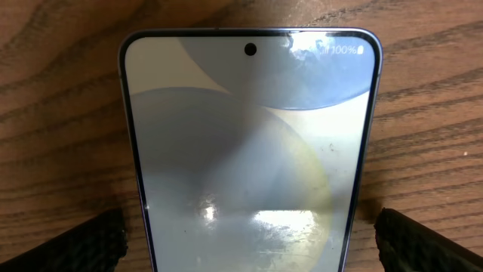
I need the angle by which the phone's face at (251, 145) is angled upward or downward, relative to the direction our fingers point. 6 degrees upward.
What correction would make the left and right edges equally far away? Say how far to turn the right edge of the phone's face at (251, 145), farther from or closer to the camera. Turn it 3 degrees closer to the camera.
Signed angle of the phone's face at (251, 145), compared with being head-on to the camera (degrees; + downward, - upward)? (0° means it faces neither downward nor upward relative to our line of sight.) 22
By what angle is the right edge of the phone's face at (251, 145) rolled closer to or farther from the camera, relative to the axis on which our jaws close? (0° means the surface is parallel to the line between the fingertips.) 0 degrees.
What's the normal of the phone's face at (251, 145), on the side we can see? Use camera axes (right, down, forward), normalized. [0.00, 0.34, -0.94]
